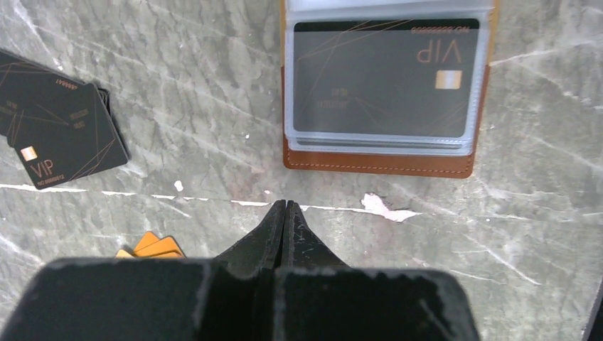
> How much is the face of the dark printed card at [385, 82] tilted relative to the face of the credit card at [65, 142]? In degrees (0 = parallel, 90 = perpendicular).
1 deg
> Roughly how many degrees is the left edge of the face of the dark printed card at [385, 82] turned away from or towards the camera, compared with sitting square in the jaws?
10 deg away
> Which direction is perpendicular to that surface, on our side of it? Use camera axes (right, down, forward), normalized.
[-0.18, 0.27, -0.95]
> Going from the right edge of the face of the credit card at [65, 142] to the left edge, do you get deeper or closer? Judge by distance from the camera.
deeper
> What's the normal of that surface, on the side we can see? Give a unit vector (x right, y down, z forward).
[-0.19, 0.28, -0.94]
